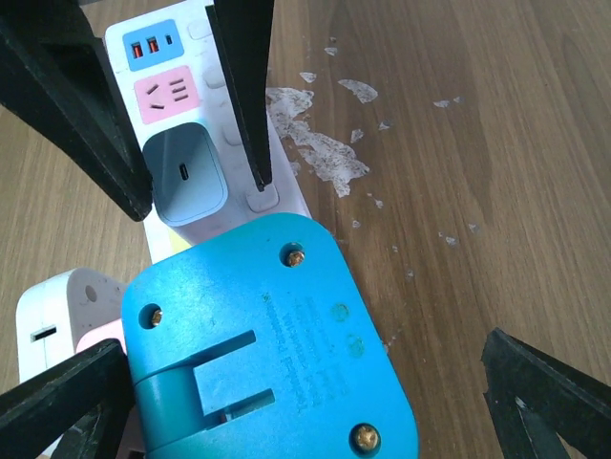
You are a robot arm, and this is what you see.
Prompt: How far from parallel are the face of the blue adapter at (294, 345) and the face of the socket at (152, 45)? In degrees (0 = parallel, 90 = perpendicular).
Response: 6°

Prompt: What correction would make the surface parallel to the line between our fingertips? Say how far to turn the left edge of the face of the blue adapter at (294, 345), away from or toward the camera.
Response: turn it toward the camera by 11°

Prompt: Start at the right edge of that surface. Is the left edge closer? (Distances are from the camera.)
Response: no

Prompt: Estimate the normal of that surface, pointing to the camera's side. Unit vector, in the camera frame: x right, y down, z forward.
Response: [-0.20, -0.36, -0.91]

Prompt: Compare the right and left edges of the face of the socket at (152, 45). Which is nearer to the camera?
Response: right

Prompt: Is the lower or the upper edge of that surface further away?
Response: upper

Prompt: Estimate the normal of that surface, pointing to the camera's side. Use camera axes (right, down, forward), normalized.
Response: [-0.09, -0.36, -0.93]

